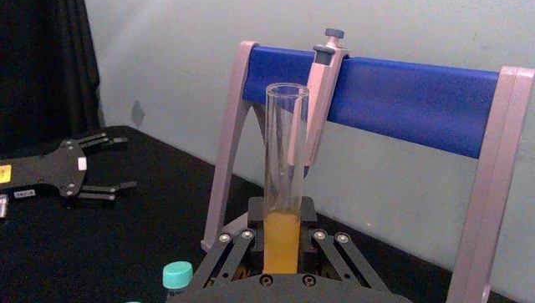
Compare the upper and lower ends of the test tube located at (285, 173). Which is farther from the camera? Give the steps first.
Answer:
Ends: upper (292, 83); lower (278, 274)
Axis, lower to upper (right, down, forward): (0.04, -0.87, -0.49)
Result: lower
